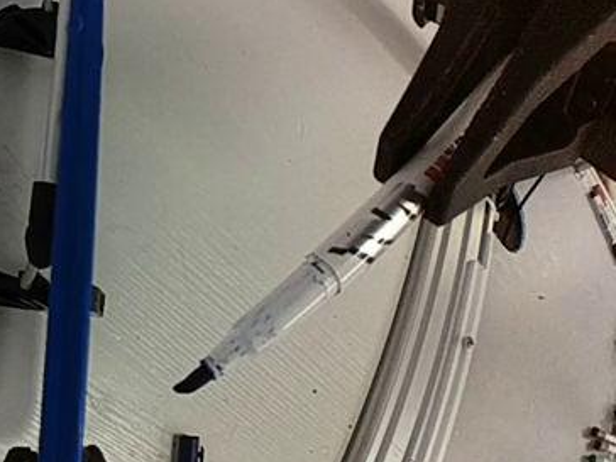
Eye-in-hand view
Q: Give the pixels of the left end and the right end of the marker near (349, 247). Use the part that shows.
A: (180, 396) and (501, 79)
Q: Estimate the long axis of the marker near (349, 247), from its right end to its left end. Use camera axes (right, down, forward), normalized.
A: x=-0.69, y=0.61, z=-0.39
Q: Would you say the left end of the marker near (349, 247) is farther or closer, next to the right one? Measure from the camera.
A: Closer
